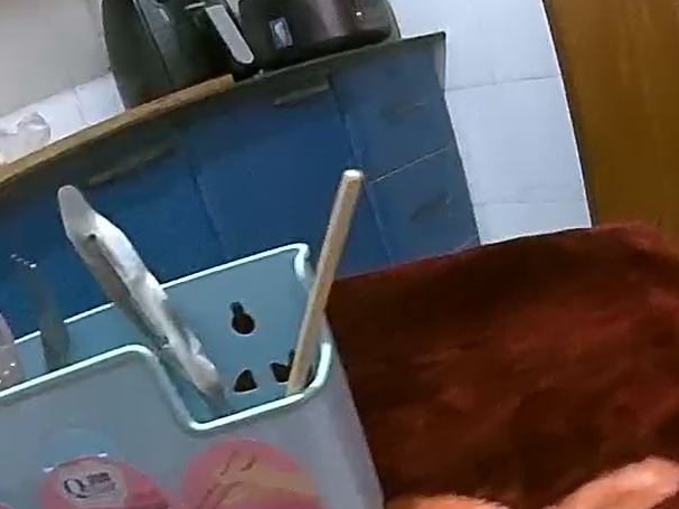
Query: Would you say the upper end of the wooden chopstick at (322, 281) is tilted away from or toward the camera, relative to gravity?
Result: Toward
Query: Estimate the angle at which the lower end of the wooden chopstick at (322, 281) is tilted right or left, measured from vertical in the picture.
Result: 15 deg left
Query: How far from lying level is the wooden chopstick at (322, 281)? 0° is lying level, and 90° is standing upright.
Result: 56 deg
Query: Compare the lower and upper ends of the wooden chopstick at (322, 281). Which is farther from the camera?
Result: Lower
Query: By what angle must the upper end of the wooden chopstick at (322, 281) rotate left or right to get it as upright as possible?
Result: Turn it 29 deg left
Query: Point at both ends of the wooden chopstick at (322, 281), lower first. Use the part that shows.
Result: (293, 395) and (354, 169)
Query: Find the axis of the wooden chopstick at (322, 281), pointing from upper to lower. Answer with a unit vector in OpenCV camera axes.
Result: (-0.22, 0.82, 0.53)
